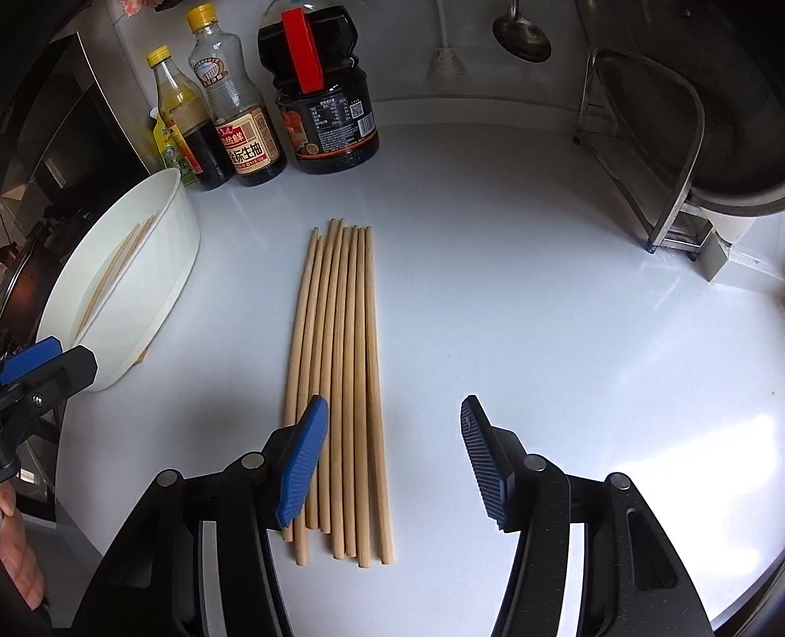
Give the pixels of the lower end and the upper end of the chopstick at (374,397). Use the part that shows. (387,564) and (367,227)
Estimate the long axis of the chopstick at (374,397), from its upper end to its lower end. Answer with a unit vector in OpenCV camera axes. [0.07, 0.84, -0.53]
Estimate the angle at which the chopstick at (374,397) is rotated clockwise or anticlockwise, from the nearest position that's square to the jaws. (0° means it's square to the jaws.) Anticlockwise by 6°.
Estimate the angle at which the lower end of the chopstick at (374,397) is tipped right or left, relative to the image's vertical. Right by 3°.
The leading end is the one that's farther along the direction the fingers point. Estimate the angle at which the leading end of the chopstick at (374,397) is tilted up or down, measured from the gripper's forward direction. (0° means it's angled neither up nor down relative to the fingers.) Up by 46°.
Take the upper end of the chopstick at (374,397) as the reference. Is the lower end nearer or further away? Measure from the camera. Nearer.
